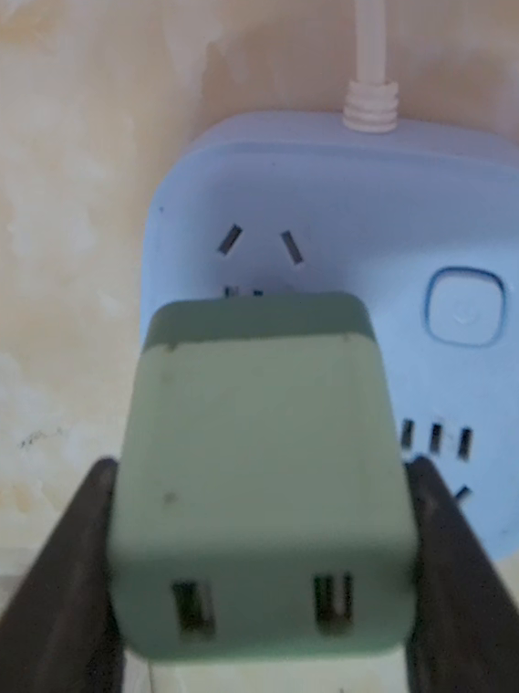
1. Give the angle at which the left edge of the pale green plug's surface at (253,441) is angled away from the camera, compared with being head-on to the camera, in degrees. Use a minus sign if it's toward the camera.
6
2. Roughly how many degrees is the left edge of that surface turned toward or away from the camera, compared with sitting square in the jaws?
Away from the camera by 5 degrees.
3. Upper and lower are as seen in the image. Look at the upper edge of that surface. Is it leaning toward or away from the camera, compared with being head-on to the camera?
Away from the camera.
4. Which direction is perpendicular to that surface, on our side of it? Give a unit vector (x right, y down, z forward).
(-0.08, -0.71, -0.70)
